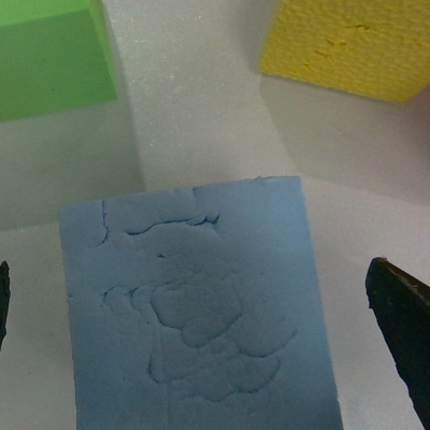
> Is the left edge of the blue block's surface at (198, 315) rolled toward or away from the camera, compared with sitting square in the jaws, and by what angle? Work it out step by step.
Normal (right, down, forward): [0.09, -0.18, -0.98]
Line between the fingertips: [0.98, 0.01, 0.19]
Result: 6° away.
